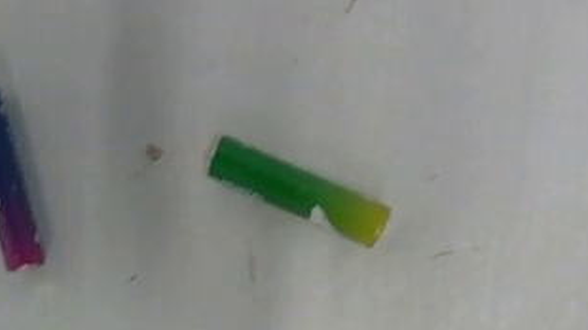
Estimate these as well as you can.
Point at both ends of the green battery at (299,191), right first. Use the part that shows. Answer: (384,229) and (213,153)
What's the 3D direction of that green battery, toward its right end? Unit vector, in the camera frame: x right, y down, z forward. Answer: [0.91, 0.40, -0.09]
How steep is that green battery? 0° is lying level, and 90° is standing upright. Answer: 2°
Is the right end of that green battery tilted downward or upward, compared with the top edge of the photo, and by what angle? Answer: 24° down
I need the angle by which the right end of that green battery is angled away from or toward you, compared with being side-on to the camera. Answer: 4° toward
